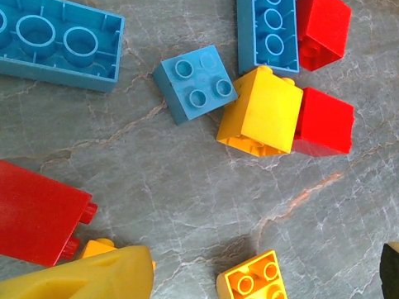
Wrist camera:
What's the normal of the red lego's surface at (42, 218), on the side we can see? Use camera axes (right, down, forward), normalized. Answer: [0.35, -0.09, -0.93]
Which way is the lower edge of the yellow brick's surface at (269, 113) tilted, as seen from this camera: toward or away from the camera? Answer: Toward.
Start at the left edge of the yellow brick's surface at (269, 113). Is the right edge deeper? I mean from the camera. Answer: Yep.
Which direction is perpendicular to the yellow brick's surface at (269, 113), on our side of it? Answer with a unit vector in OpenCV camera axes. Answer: [0.35, -0.09, -0.93]
